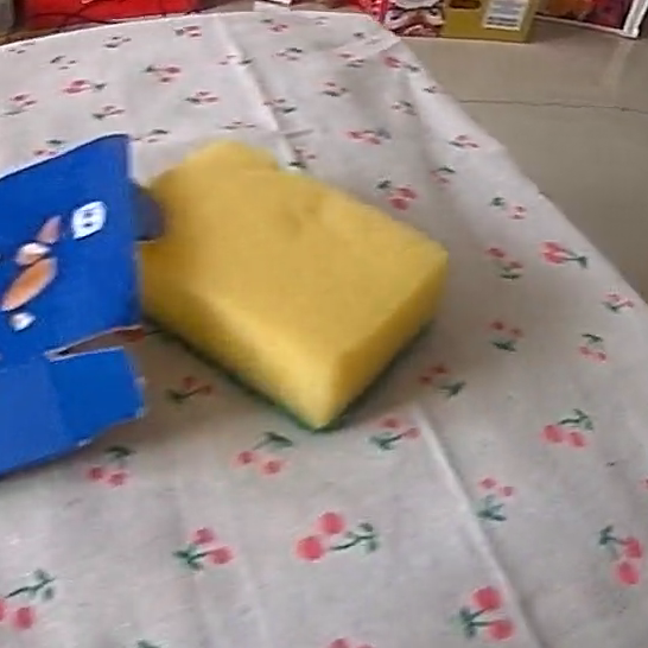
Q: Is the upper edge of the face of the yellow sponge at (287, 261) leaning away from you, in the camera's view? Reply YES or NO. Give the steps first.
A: Normal (right, down, forward): [0.10, -0.66, -0.75]
Result: YES
